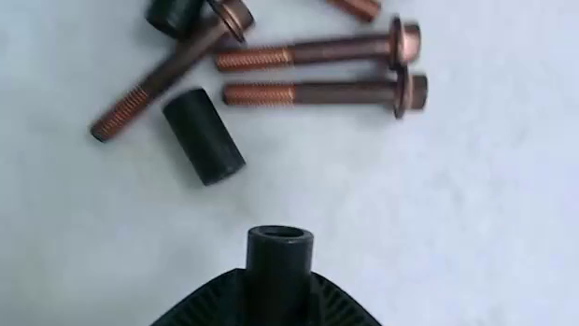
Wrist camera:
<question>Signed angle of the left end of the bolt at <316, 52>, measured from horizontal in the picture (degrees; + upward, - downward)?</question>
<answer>-6</answer>
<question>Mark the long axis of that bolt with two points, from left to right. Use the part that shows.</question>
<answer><215, 62> and <420, 42></answer>
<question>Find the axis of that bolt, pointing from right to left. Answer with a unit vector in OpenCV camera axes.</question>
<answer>[-0.99, 0.06, 0.12]</answer>
